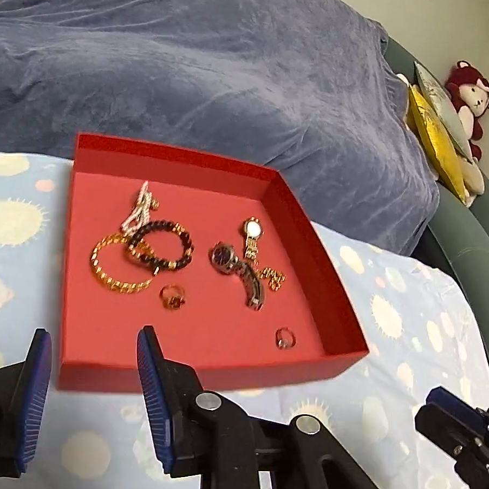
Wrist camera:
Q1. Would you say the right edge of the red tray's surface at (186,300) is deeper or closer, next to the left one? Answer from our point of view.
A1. Deeper

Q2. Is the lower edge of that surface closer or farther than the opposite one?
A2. Closer

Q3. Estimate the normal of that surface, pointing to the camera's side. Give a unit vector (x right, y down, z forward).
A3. (0.45, -0.67, -0.59)

